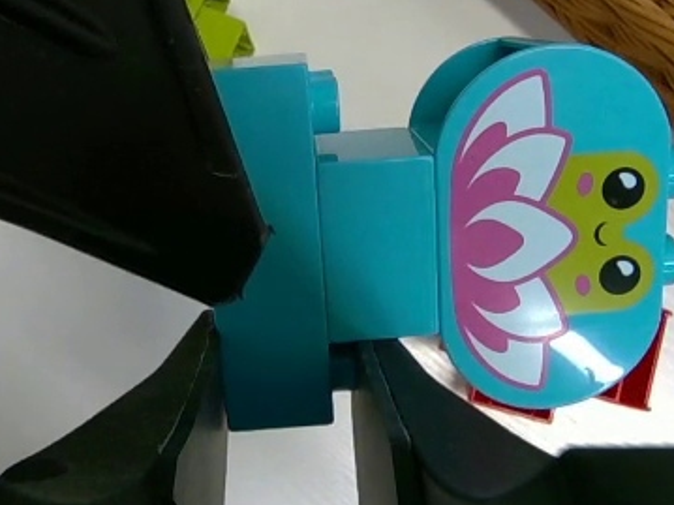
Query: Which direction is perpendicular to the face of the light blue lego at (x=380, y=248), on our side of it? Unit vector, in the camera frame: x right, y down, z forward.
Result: [0.02, 0.26, -0.97]
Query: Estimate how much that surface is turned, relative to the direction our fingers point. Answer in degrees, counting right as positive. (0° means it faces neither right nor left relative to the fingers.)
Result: -2
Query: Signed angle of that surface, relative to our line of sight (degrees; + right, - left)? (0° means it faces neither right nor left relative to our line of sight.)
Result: 4
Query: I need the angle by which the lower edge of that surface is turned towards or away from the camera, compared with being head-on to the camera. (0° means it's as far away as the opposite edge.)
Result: 15 degrees away.
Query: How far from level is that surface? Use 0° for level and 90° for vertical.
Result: 19 degrees.
